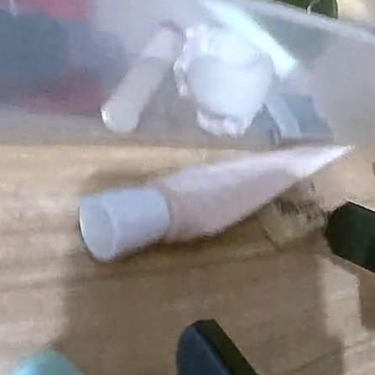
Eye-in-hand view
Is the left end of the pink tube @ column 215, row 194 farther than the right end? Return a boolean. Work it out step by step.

Ends: left column 80, row 236; right column 347, row 149
Axis, right to left (right, down, forward): [-0.66, 0.18, -0.73]
Result: False

